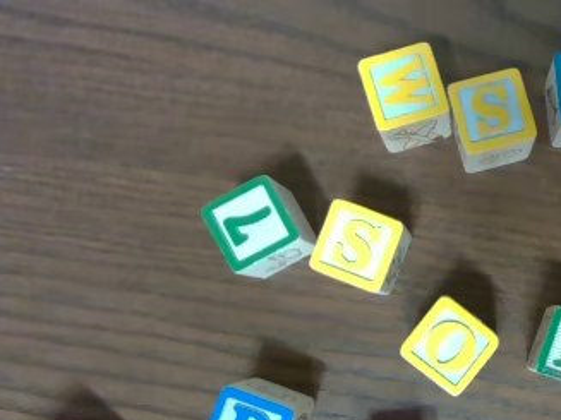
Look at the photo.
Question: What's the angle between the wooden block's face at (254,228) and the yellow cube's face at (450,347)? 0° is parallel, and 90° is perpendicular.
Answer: 1 deg

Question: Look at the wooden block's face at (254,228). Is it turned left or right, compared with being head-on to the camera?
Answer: left

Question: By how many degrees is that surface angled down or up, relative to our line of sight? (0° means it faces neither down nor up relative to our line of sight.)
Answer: up by 8 deg

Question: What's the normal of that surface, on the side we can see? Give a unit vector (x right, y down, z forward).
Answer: [-0.33, -0.17, -0.93]

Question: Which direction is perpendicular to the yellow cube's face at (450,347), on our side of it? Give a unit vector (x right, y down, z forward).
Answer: [-0.32, -0.16, -0.93]

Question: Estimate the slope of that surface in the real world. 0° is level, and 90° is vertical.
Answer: 1 deg

